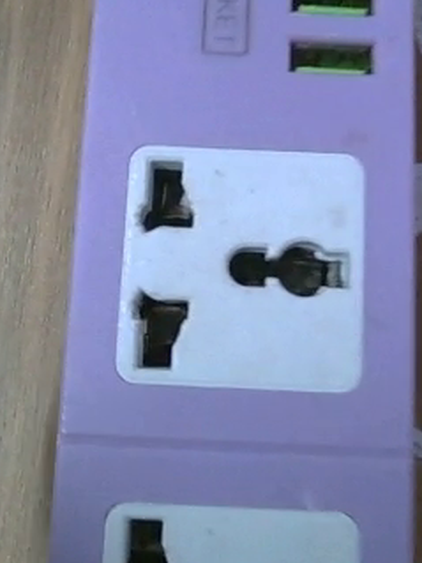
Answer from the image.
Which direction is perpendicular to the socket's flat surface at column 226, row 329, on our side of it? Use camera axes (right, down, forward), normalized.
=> [-0.03, -0.09, -1.00]
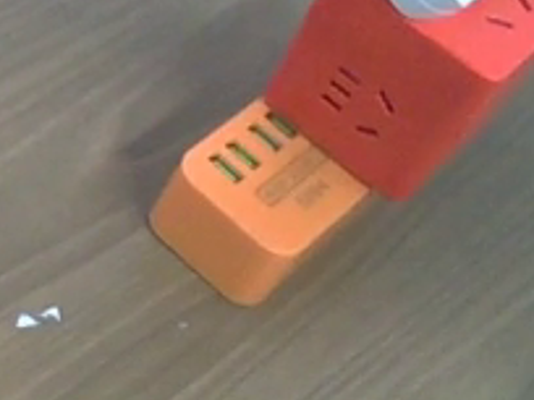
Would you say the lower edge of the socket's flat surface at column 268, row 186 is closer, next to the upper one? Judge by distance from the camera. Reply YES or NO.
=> YES
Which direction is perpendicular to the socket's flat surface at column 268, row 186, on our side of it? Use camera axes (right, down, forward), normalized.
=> [0.38, -0.58, -0.72]
